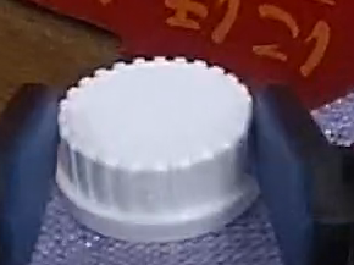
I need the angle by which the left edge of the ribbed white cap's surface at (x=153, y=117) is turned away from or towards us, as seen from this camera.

7 deg away

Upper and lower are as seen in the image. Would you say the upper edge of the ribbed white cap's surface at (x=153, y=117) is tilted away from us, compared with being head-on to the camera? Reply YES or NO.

YES

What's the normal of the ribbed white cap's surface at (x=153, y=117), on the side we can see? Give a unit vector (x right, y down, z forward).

[-0.07, -0.73, -0.68]

